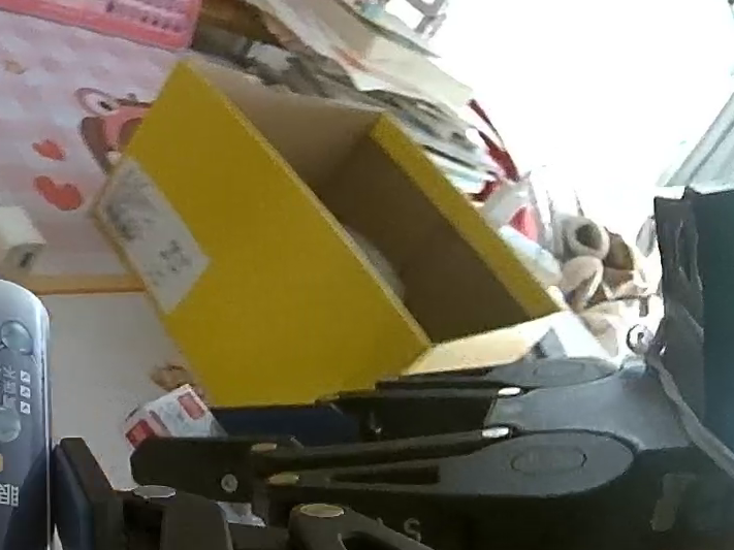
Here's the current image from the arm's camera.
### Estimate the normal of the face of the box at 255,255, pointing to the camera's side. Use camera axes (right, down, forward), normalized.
[-0.54, -0.03, -0.84]

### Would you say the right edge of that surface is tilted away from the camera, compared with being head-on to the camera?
no

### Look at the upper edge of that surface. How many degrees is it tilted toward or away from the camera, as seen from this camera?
4 degrees away

